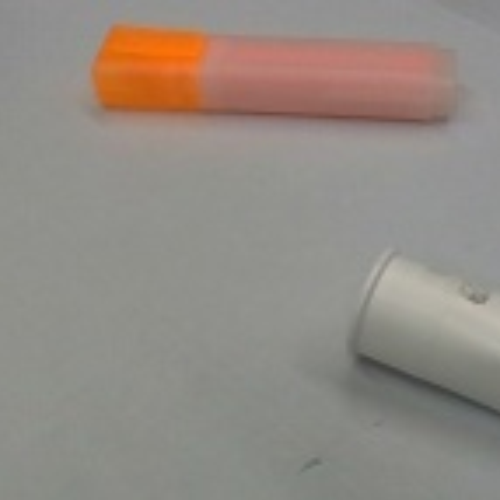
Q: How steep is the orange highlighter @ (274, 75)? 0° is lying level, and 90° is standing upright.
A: 0 degrees.
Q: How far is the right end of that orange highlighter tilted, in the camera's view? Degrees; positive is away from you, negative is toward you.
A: -7
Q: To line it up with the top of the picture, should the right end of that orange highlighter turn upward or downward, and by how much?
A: Turn it up by 2 degrees.
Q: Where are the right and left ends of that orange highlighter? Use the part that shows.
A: (455, 84) and (92, 68)
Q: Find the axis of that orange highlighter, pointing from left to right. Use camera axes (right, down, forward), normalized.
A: (0.99, 0.06, -0.13)
